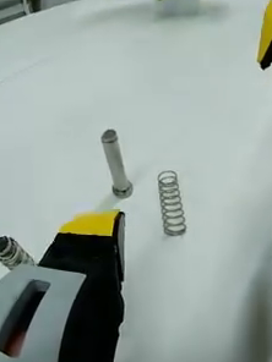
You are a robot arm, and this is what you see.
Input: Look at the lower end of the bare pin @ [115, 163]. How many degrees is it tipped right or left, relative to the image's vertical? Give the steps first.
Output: Ends: lower [125, 197]; upper [107, 129]
Result: Right by 15 degrees.
